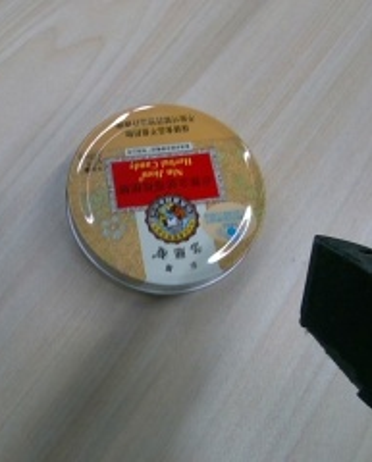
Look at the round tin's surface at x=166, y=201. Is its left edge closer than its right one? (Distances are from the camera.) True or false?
true

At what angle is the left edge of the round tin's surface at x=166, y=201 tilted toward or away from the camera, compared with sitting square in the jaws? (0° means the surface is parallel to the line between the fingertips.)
1 degree toward

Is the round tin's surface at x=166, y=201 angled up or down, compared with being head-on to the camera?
up

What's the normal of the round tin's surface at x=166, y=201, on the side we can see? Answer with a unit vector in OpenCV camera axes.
[0.20, -0.33, -0.92]

